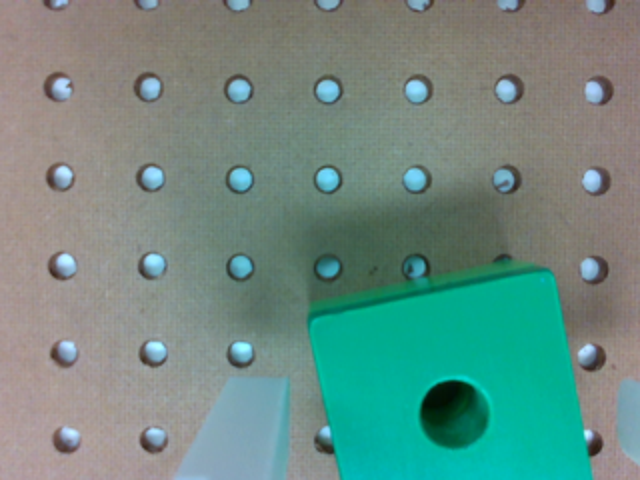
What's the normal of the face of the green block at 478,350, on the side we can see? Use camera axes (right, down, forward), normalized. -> x=0.00, y=0.05, z=-1.00
